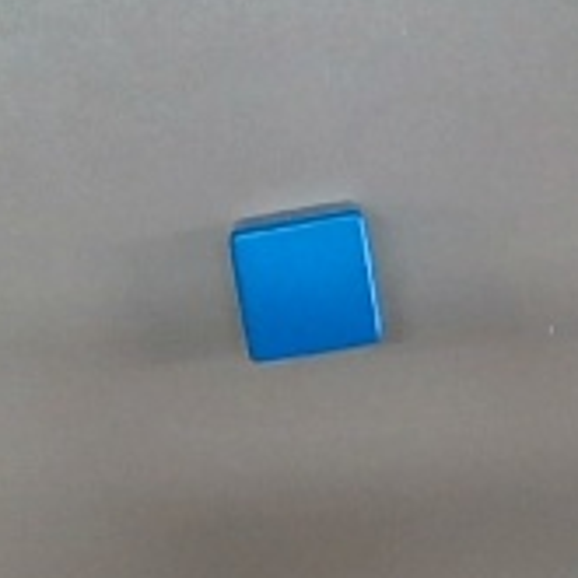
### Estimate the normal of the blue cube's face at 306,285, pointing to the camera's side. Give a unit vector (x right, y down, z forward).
(-0.01, 0.13, -0.99)

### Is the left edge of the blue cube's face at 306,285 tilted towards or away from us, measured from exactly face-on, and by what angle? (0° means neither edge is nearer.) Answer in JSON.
{"direction": "none", "degrees": 0}

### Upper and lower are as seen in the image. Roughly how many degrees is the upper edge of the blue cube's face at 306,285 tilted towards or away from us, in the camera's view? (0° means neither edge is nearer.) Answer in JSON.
{"direction": "towards", "degrees": 7}

